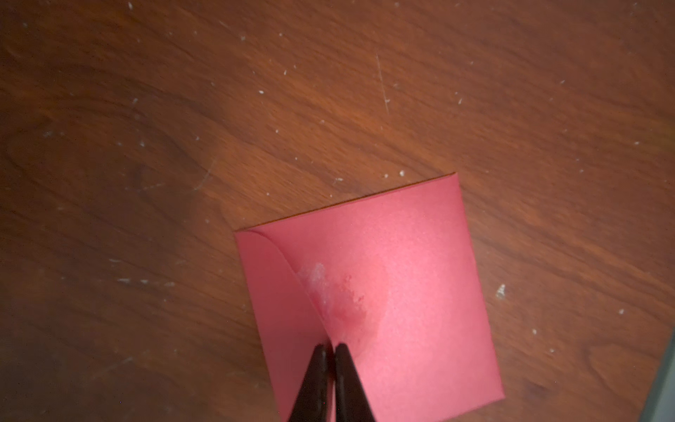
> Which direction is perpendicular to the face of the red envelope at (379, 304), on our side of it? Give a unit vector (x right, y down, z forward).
[0.13, -0.02, -0.99]
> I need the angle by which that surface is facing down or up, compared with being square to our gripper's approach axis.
Up by 27°
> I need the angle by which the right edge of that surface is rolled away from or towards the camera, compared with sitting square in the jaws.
Away by 6°
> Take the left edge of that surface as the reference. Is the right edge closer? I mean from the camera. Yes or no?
No
